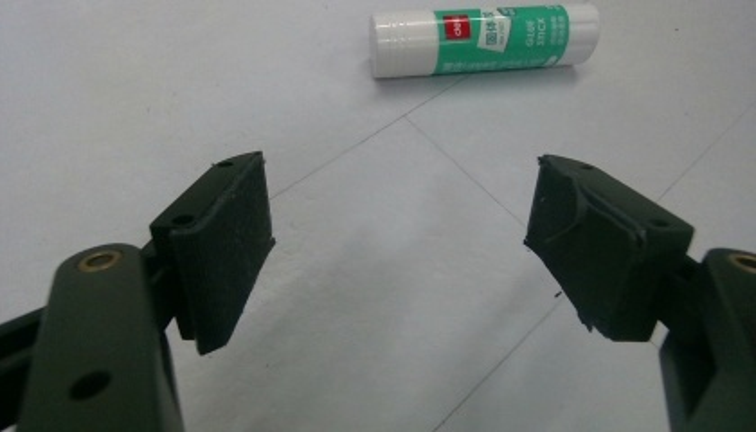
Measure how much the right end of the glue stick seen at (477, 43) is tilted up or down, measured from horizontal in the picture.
2 degrees up.
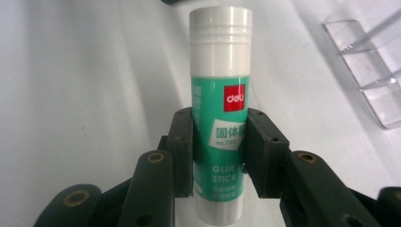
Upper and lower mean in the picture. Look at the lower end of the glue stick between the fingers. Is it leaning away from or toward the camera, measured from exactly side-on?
Away from the camera.
